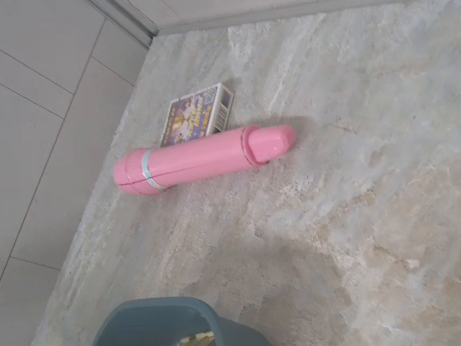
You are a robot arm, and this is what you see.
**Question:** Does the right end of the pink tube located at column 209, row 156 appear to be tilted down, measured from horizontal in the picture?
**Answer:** No.

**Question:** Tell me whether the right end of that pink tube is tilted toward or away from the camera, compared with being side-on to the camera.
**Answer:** Toward the camera.

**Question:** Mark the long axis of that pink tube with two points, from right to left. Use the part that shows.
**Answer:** column 295, row 135 and column 114, row 180

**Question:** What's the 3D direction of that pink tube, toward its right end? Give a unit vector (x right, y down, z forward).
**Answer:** (0.70, -0.15, -0.69)

